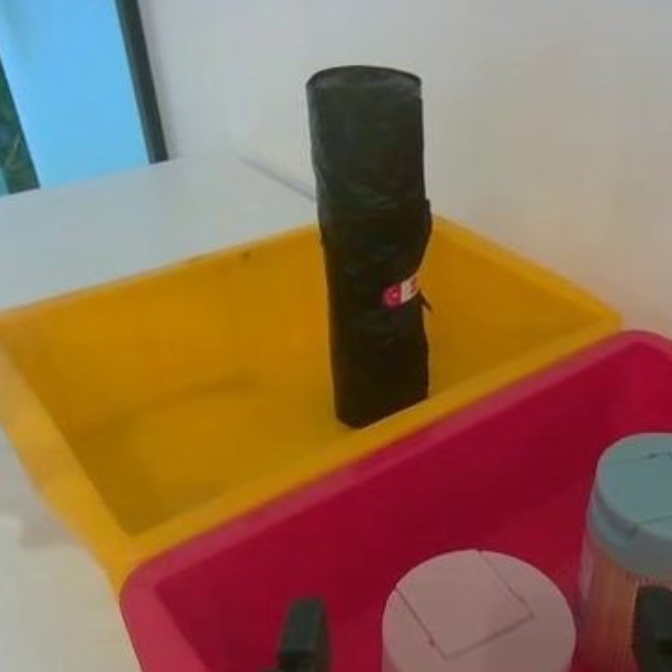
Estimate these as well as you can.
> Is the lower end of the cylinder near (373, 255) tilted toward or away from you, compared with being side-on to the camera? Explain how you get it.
Ends: lower (382, 425); upper (363, 66)
Axis, upper to lower (right, down, forward): [0.07, 0.82, 0.57]
Result: away
